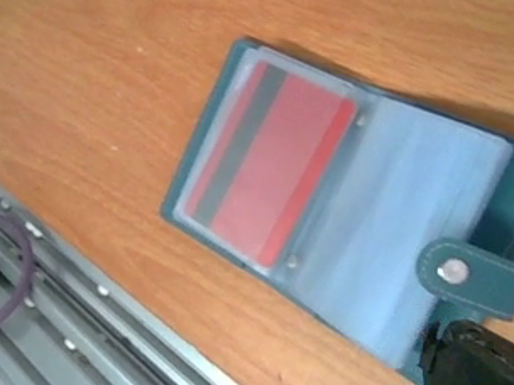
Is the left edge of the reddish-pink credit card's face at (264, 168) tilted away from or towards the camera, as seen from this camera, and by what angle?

26 deg away from the camera

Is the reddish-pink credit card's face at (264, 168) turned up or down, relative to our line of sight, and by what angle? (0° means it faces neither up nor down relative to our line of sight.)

7 deg up

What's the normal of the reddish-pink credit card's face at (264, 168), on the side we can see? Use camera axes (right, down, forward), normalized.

[-0.45, -0.08, -0.89]

